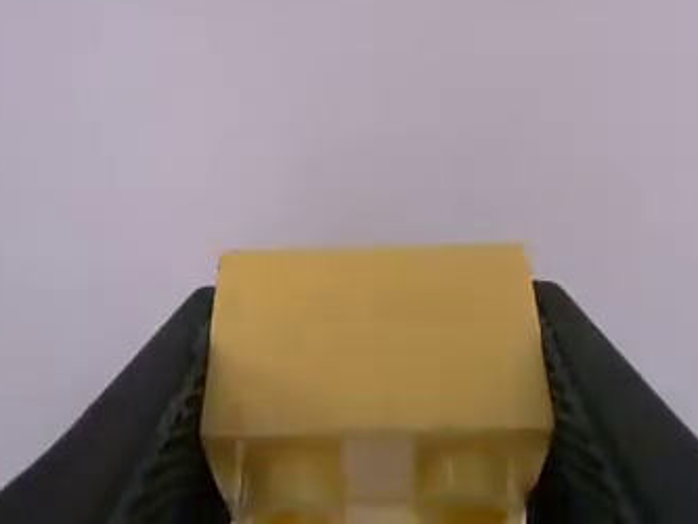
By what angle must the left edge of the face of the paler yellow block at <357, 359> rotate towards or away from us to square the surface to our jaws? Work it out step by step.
Normal (right, down, forward): x=-0.05, y=-0.41, z=-0.91
Line between the fingertips: x=1.00, y=0.00, z=-0.04
Result: 0°
